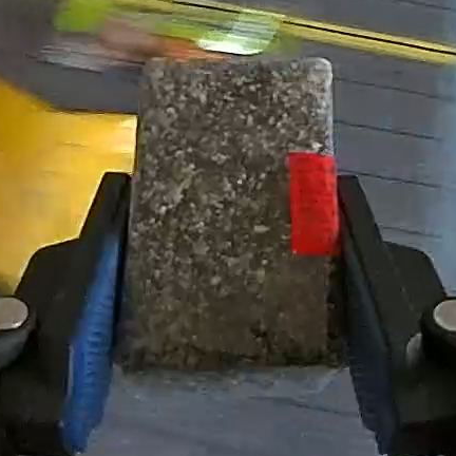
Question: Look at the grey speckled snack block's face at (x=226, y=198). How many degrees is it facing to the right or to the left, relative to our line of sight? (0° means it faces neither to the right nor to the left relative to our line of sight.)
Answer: 0°

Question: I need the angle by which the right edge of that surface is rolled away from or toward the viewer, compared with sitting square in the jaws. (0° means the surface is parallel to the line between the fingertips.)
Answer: 0°

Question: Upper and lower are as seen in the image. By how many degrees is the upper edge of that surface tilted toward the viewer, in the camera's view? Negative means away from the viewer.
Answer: -23

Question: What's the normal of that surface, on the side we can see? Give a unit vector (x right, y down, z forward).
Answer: [0.00, -0.34, -0.94]

